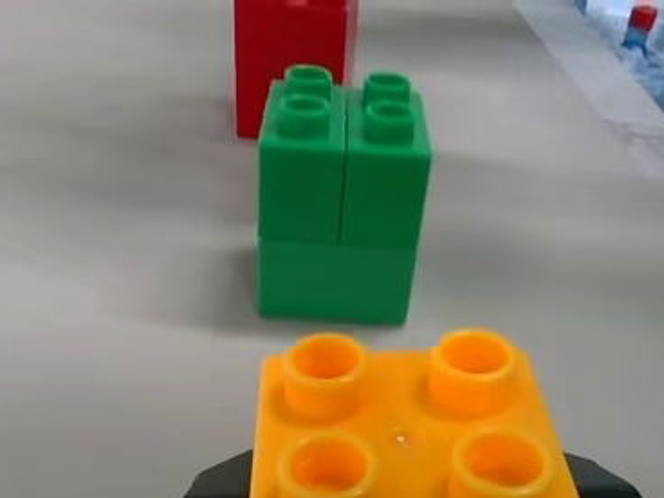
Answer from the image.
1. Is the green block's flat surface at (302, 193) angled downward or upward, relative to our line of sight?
downward
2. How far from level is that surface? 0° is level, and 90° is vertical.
85°
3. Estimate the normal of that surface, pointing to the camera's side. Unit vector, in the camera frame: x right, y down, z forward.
(0.01, 0.43, -0.90)
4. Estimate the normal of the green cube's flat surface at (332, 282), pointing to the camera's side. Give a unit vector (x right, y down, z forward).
(0.00, 0.48, -0.88)
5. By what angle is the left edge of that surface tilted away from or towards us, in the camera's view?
0°
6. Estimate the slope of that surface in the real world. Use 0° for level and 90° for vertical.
88°
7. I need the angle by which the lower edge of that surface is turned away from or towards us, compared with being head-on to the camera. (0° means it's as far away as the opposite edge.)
away from us by 31°
